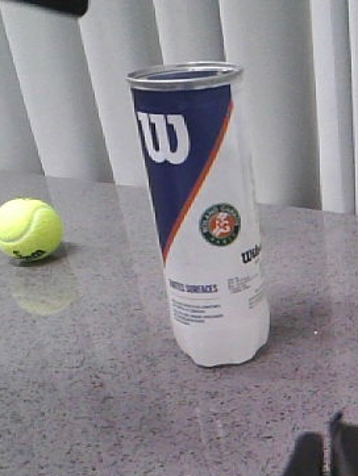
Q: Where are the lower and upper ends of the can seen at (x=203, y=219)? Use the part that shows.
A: (x=225, y=364) and (x=179, y=63)
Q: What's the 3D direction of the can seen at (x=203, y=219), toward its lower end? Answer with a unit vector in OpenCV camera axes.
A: x=0.15, y=0.91, z=0.40
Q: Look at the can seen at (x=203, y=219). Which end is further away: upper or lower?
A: lower
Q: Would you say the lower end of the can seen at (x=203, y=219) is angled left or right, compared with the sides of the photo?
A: right
